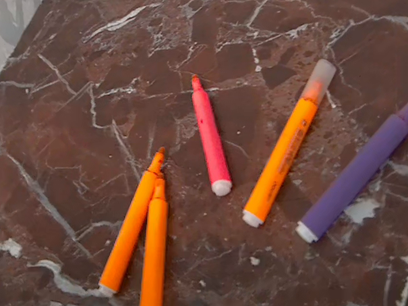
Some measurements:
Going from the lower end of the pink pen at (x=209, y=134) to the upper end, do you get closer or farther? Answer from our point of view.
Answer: farther
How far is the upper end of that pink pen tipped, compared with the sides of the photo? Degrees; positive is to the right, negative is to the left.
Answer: -13
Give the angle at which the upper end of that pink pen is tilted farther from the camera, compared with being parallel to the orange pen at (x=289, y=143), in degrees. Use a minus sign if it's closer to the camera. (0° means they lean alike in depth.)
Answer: 25
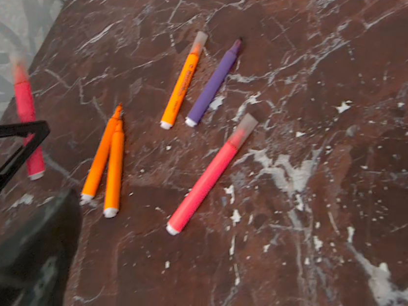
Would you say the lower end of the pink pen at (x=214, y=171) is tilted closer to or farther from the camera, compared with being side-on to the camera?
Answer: farther from the camera
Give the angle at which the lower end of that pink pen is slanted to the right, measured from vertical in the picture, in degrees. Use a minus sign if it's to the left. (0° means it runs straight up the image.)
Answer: -36
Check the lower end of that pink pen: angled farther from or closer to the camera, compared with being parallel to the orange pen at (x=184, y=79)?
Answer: farther from the camera
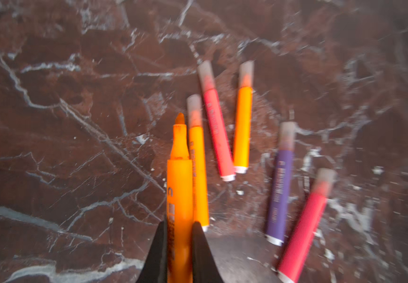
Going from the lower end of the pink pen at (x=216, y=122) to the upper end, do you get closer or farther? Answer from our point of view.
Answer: farther
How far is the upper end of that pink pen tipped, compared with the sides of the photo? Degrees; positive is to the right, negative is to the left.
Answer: -13
